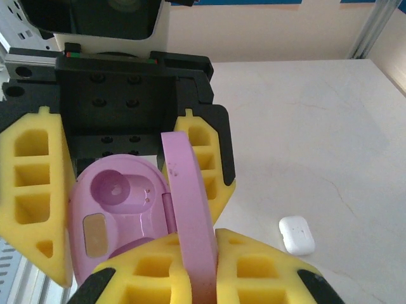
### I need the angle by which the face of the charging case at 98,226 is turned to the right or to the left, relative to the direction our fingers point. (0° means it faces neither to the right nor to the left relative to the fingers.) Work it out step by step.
Normal (right, down, forward): (0.13, -0.21, -0.97)
Fingers: (0.01, -0.45, 0.89)
Result: To the right by 10 degrees

